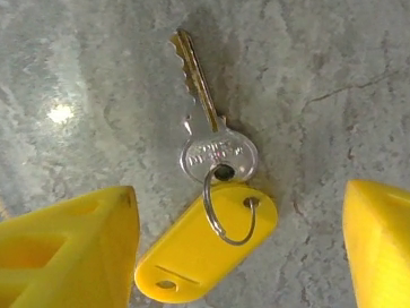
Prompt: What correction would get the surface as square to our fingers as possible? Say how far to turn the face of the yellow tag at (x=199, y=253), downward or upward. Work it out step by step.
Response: Normal (right, down, forward): x=-0.03, y=0.62, z=-0.79
Fingers: x=0.05, y=-0.64, z=0.76
Result: Turn it down by 2 deg.

